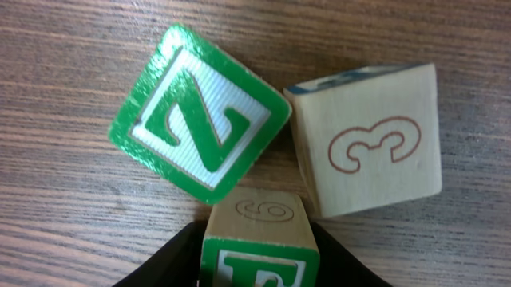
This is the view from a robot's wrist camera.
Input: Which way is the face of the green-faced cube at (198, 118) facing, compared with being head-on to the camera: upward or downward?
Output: downward
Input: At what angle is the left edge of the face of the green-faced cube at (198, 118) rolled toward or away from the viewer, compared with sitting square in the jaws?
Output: 1° away from the viewer
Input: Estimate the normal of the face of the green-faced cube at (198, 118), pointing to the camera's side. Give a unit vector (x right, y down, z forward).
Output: (-0.01, 0.27, -0.96)
